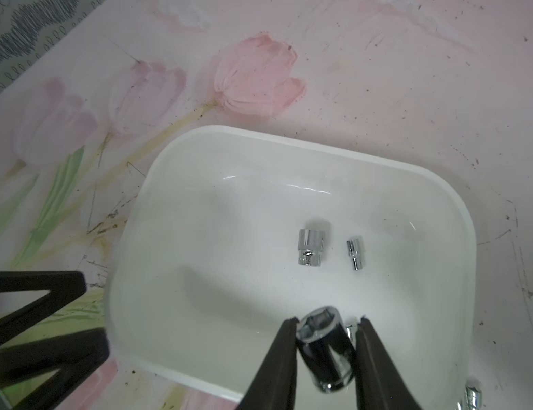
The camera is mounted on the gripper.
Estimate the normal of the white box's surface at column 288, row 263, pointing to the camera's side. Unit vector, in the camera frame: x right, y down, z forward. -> x=-0.27, y=-0.22, z=-0.94
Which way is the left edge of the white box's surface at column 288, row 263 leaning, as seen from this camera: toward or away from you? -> Away.
